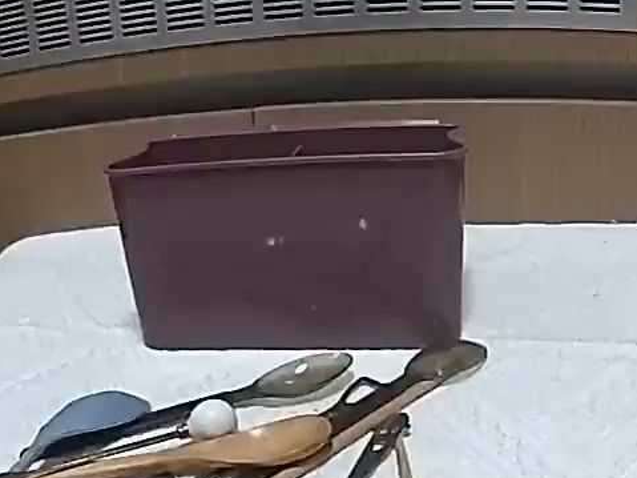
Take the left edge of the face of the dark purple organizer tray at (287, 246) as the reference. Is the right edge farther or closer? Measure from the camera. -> Closer.
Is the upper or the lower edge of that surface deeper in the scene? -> Lower.
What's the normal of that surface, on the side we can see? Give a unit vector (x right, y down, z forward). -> (-0.16, 0.33, -0.93)
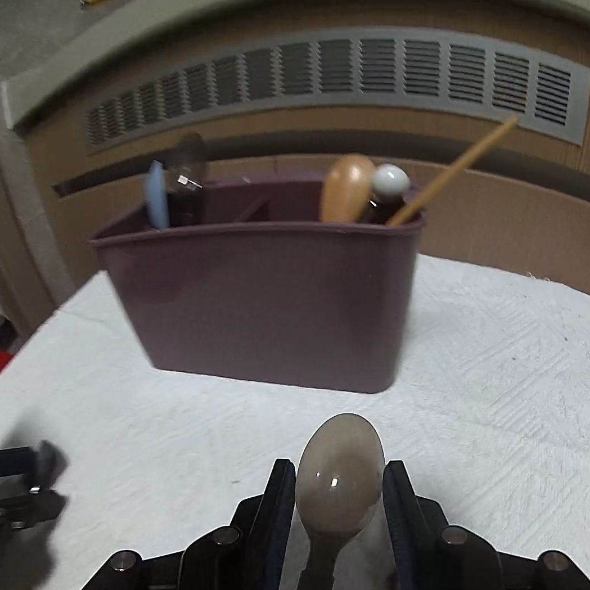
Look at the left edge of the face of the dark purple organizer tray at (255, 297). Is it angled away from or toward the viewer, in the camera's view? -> Away.
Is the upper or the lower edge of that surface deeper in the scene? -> Lower.
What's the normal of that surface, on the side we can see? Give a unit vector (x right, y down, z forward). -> (-0.28, 0.53, -0.80)
